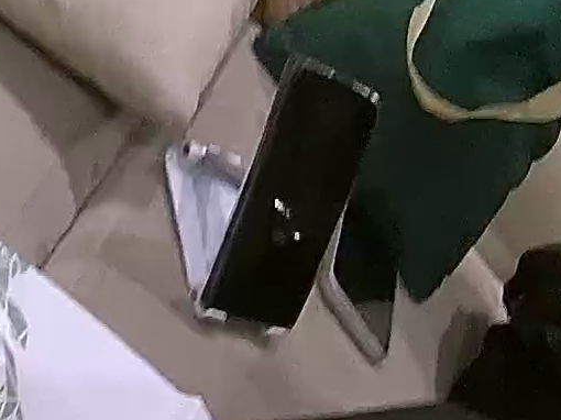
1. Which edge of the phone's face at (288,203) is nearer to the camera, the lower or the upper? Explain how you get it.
Normal (right, down, forward): [0.48, 0.38, -0.79]
Result: upper
